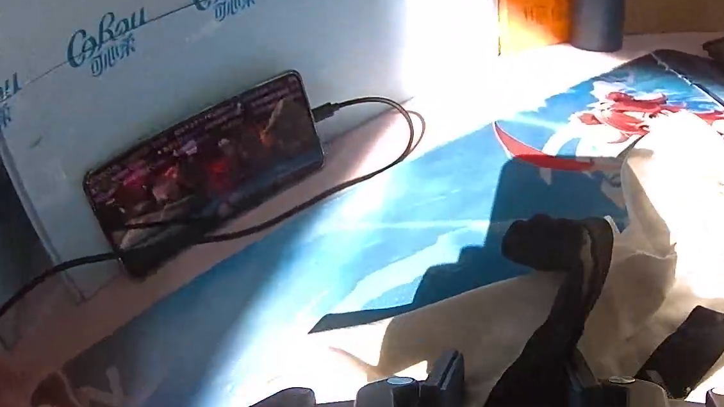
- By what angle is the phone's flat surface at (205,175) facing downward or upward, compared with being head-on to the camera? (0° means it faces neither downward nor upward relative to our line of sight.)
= 6° downward.
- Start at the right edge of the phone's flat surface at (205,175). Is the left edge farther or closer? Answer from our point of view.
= Closer.
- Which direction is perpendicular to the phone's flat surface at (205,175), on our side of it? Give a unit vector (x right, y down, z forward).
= (0.51, 0.15, -0.85)
